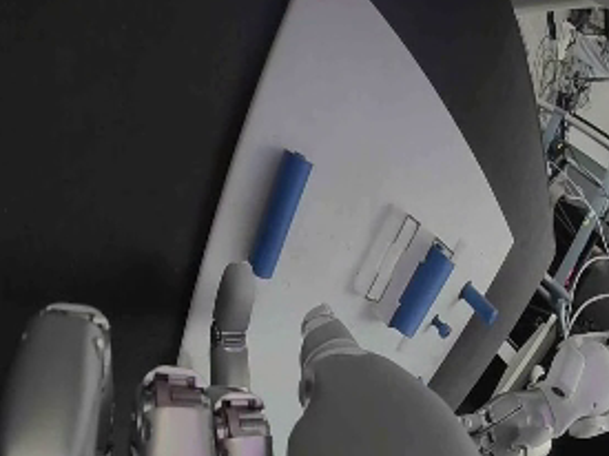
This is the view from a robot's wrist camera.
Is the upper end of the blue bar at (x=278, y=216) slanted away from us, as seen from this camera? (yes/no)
No.
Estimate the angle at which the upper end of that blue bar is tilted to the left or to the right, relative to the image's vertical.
Right by 18 degrees.
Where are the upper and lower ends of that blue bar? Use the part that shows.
(x=299, y=154) and (x=259, y=277)
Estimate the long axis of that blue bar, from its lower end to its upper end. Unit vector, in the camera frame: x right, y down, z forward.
(0.40, -0.89, -0.19)
